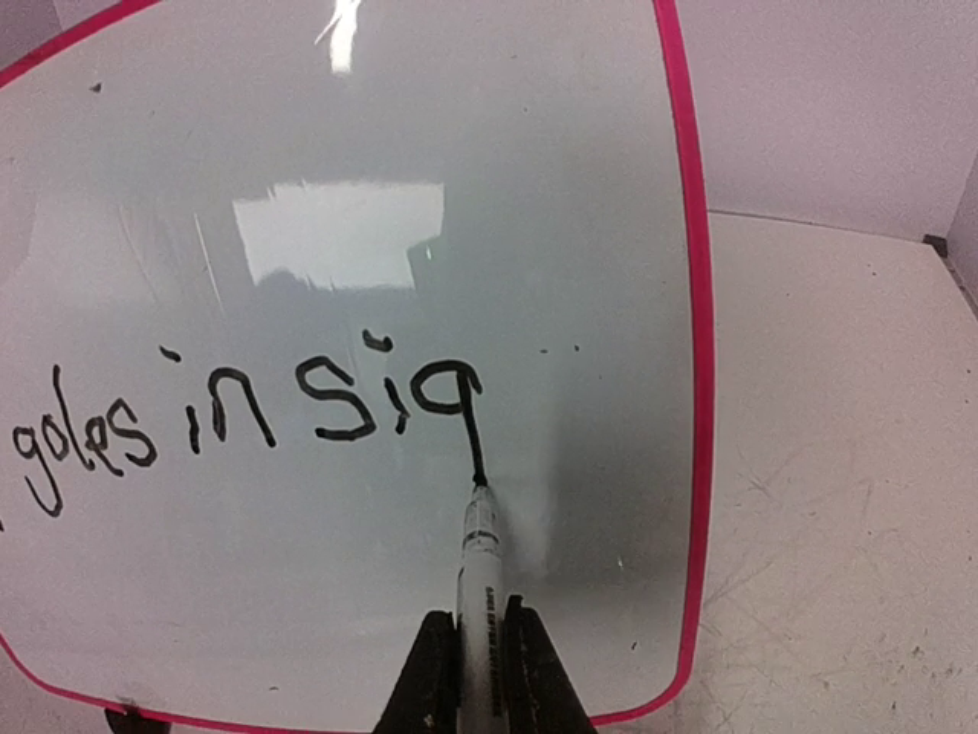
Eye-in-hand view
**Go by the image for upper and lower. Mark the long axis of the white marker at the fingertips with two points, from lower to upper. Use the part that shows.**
column 480, row 733 and column 480, row 487

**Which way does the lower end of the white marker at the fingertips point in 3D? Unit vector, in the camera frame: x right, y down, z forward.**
x=0.01, y=0.21, z=-0.98

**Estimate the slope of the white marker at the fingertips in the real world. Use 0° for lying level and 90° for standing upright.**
33 degrees

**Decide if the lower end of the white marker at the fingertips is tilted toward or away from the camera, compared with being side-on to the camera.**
toward

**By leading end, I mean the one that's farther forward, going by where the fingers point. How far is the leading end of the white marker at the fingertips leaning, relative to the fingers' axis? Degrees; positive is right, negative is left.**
0

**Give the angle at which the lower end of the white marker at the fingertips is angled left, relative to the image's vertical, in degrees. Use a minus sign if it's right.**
0

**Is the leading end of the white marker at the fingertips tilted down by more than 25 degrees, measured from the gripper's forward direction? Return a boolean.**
false

